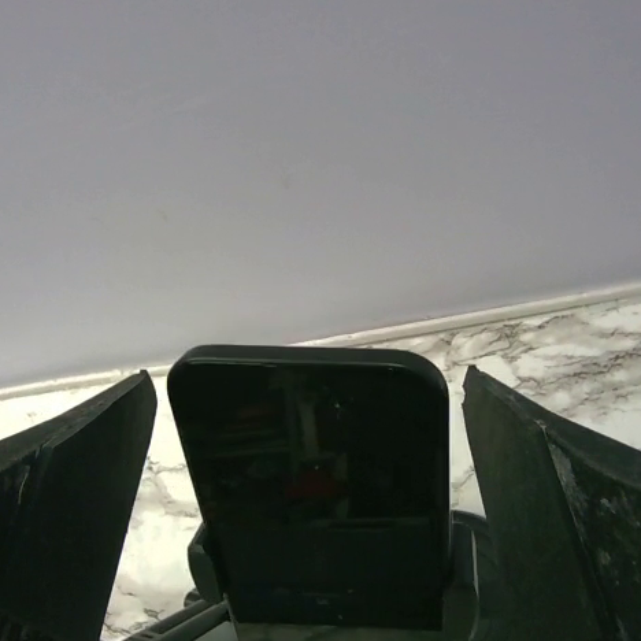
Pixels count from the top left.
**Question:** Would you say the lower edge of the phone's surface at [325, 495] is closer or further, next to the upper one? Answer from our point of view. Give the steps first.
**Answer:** Normal (right, down, forward): [-0.13, 0.42, -0.90]
Result: Further.

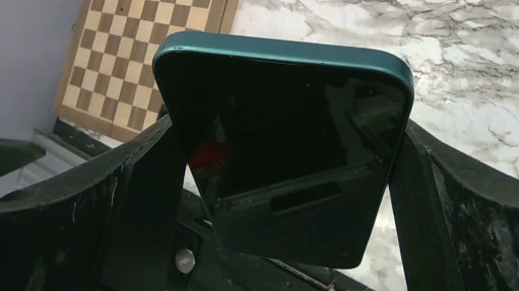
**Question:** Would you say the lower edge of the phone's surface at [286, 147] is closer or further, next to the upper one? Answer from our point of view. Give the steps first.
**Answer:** Normal (right, down, forward): [-0.19, 0.80, -0.57]
Result: Further.

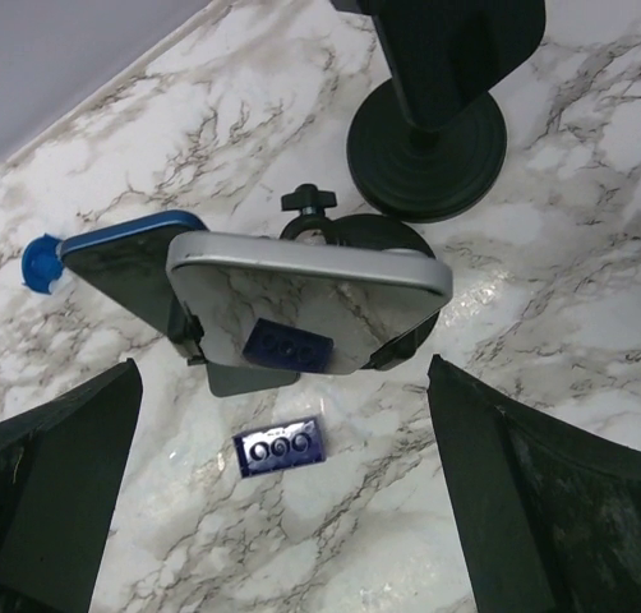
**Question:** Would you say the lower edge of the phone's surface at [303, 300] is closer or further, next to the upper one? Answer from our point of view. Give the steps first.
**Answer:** Normal (right, down, forward): [-0.08, 0.95, -0.30]
Result: Further.

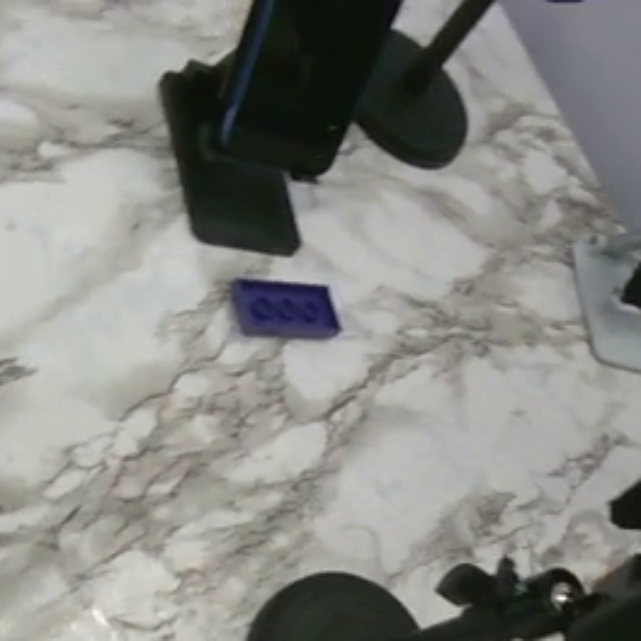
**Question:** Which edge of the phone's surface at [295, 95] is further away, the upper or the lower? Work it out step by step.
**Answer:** Normal (right, down, forward): [0.34, 0.65, -0.67]
Result: Lower.

